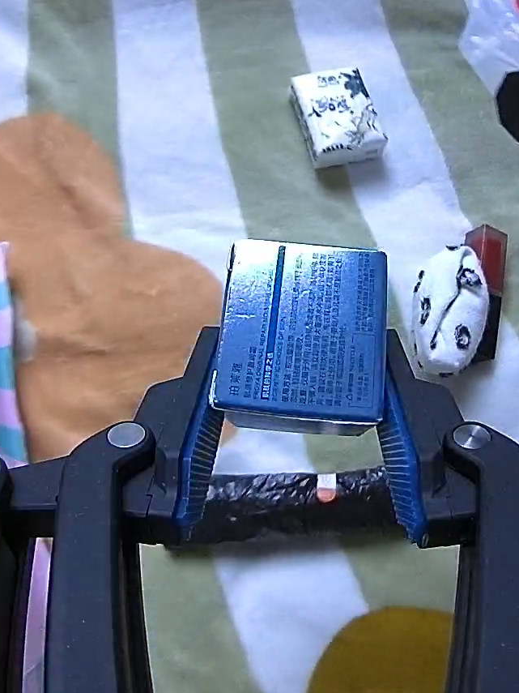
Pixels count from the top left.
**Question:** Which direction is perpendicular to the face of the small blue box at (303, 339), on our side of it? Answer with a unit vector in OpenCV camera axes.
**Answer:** [-0.02, -0.22, -0.98]

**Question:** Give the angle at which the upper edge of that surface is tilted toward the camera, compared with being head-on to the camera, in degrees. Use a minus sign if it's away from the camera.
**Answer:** -14

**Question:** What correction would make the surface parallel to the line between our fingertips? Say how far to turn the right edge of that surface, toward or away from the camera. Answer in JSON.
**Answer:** {"turn": "toward", "degrees": 3}

